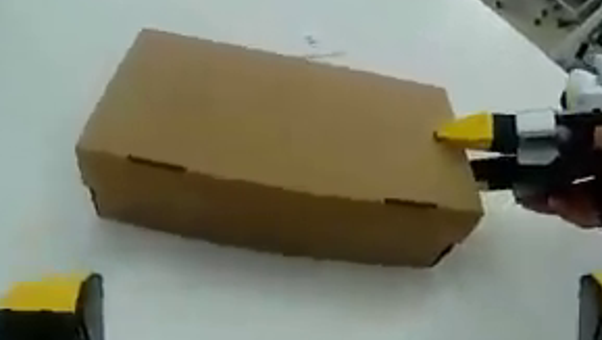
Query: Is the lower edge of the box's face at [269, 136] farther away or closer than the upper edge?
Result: Closer.
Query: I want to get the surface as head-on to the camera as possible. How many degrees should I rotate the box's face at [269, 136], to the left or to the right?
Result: Turn it left by 12°.
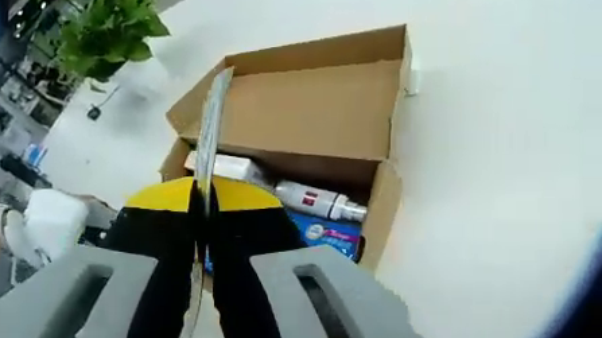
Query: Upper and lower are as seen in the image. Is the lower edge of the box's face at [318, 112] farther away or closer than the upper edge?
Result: Closer.
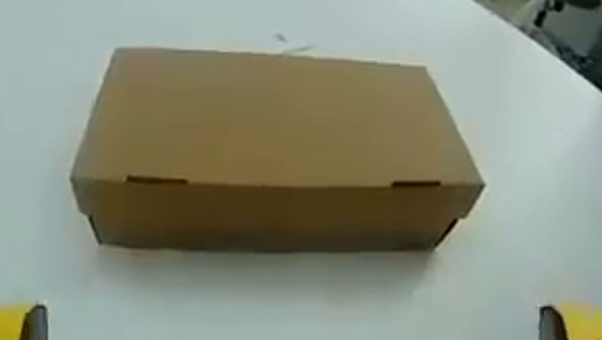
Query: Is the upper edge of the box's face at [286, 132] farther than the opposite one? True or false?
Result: True.
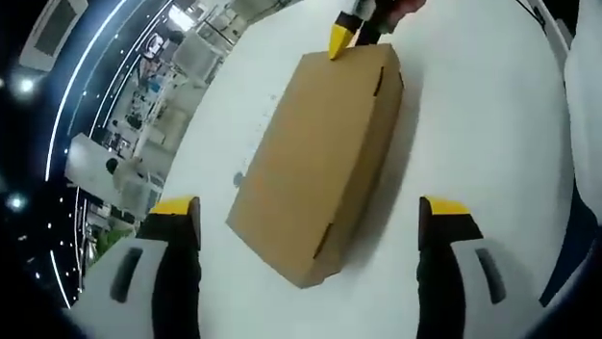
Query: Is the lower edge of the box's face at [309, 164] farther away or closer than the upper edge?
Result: Closer.
